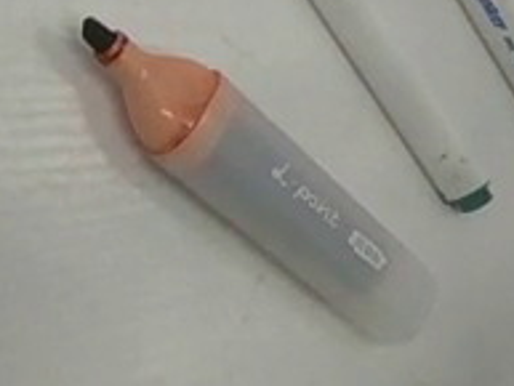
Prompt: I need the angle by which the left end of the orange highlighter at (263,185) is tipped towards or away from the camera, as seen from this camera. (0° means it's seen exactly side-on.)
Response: Towards the camera by 27°.

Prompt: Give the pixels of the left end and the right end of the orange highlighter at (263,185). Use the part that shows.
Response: (83,22) and (421,328)

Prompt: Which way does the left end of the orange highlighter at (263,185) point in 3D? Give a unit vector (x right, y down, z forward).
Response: (-0.65, -0.61, -0.45)

